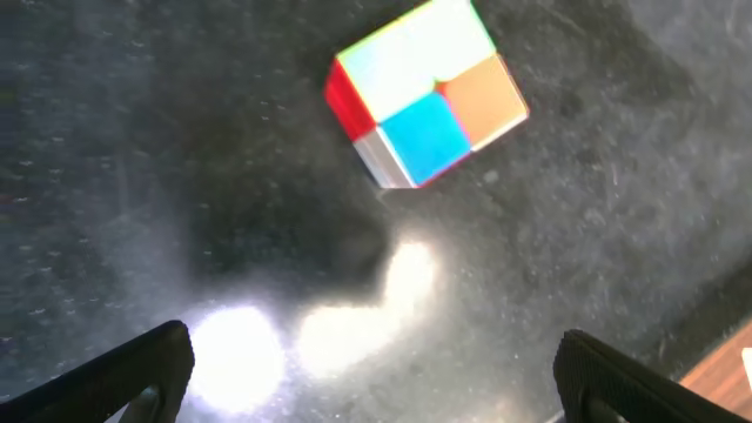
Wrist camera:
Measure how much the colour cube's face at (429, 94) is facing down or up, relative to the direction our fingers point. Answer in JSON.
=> {"direction": "up", "degrees": 23}
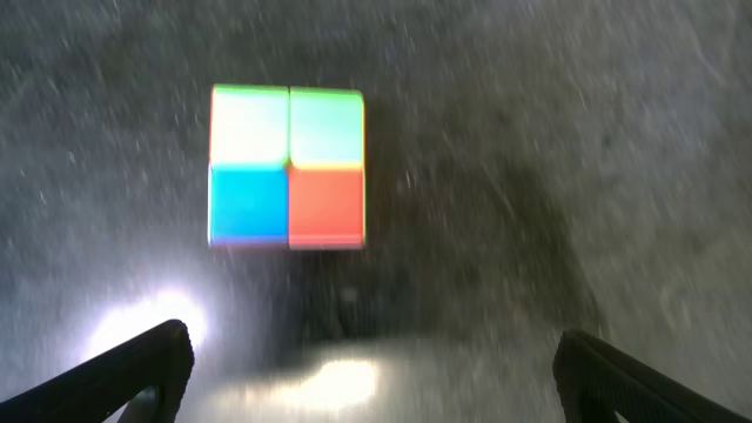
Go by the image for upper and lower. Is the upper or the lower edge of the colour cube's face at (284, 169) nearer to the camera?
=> lower
